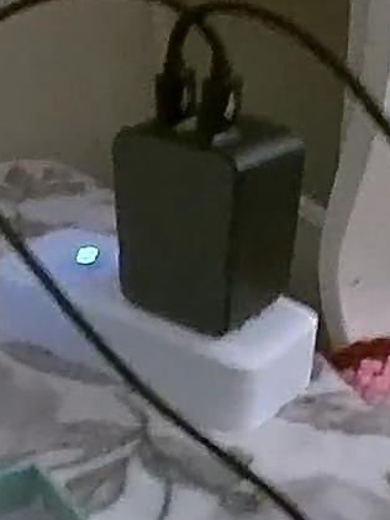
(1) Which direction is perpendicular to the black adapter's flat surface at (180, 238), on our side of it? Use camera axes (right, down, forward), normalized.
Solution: x=-0.54, y=0.38, z=-0.75
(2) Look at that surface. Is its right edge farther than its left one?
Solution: no
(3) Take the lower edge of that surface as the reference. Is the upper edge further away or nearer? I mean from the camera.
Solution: nearer
